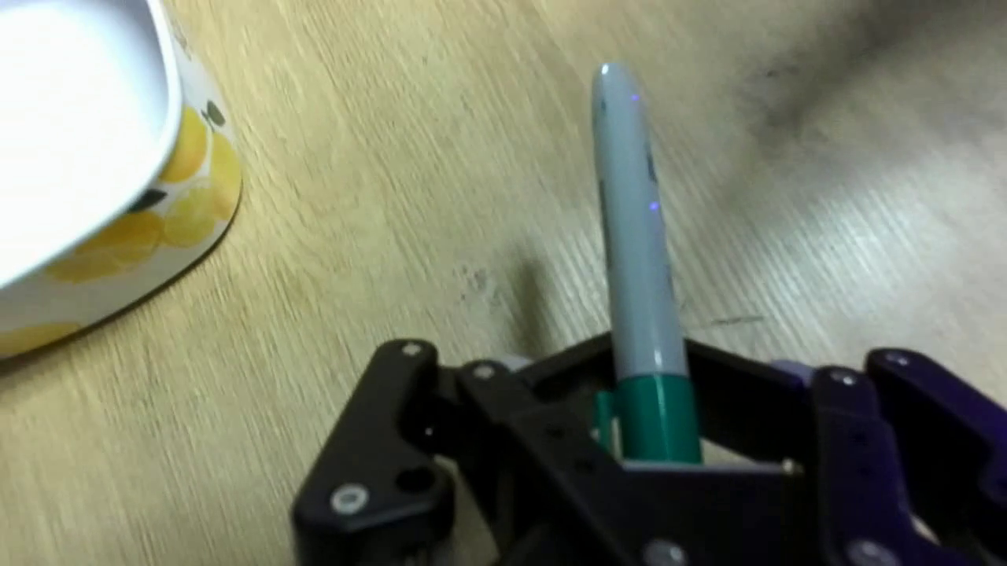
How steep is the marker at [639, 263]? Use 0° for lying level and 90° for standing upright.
15°.
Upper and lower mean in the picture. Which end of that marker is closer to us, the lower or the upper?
The lower end.
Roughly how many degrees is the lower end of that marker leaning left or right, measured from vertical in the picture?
7° right.
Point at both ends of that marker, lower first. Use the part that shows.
[664, 464] and [615, 62]
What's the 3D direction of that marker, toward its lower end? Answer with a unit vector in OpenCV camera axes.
(-0.01, 0.87, -0.50)
